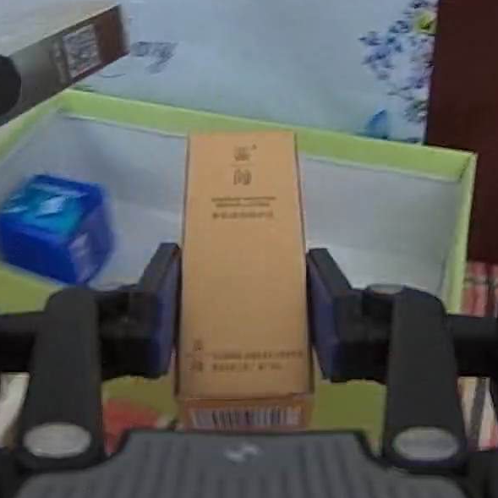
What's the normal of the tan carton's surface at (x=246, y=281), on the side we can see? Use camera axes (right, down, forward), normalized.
[-0.07, -0.58, -0.81]
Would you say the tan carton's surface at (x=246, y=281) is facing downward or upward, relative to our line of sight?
upward
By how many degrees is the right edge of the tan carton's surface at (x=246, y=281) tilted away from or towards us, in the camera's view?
5 degrees towards us
